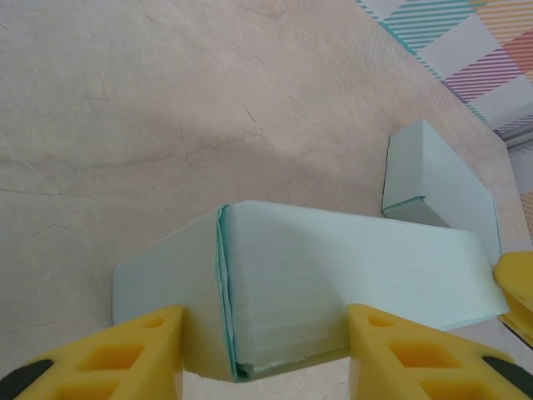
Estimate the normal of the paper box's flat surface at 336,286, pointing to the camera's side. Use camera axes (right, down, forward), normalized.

(0.59, -0.35, -0.73)

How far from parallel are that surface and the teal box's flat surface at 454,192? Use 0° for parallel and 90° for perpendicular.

4 degrees

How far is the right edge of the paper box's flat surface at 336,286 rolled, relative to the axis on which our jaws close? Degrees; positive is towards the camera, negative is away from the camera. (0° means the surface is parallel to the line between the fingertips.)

-36

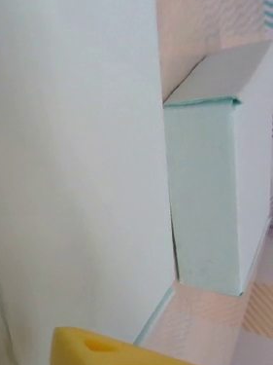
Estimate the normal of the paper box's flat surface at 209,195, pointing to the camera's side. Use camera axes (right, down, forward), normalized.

(-0.33, 0.51, -0.80)

